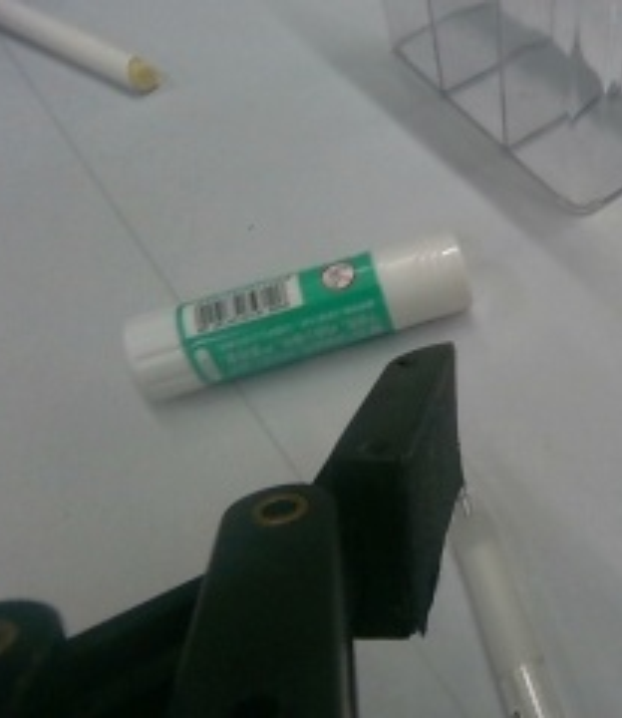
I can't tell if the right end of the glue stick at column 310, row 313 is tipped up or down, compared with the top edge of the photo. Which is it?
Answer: Up.
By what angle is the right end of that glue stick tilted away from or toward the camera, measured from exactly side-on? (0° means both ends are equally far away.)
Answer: Toward the camera by 7°.
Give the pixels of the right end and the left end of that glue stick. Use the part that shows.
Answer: column 466, row 270 and column 130, row 363
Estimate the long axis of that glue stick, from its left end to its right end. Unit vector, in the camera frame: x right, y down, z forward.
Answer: [0.95, -0.29, -0.14]
